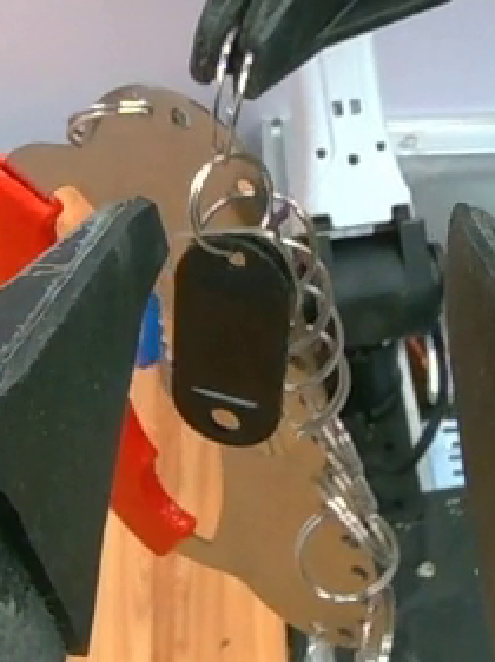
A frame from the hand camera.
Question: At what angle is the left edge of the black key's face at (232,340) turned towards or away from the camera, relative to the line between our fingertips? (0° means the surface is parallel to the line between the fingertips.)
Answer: 3° away

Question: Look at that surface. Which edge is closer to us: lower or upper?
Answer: Upper

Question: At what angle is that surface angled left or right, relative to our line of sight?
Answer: 8° left

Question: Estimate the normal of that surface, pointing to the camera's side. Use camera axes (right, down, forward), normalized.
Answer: [-0.09, 0.59, -0.80]

